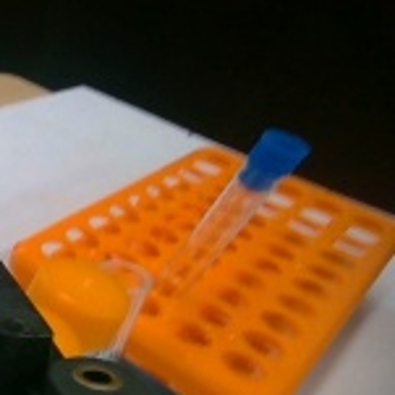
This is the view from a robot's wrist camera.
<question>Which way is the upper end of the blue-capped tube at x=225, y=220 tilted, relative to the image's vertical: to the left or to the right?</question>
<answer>to the right</answer>
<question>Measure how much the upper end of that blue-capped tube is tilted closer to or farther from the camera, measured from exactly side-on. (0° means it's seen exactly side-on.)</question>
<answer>closer to the camera by 29 deg</answer>
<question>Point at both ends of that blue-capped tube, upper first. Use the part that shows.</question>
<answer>x=292, y=135 and x=165, y=294</answer>
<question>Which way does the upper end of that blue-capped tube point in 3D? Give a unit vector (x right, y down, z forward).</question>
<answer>[0.45, -0.75, -0.47]</answer>
